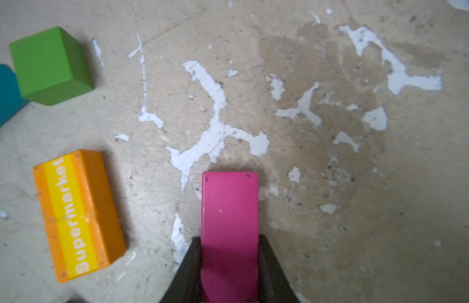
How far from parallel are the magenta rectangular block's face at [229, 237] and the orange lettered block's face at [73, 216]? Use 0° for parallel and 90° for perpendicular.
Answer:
3 degrees
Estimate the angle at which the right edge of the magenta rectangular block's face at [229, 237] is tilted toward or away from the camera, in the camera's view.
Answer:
away by 3 degrees
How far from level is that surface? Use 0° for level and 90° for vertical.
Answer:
2 degrees
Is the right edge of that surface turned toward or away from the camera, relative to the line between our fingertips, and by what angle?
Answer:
away by 1 degree
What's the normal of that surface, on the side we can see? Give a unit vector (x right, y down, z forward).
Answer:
(0.08, -0.09, -0.99)
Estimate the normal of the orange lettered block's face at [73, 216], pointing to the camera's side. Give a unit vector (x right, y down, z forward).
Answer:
(0.02, -0.08, -1.00)
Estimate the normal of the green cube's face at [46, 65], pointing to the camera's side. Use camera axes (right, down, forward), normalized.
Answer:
(0.06, -0.05, -1.00)
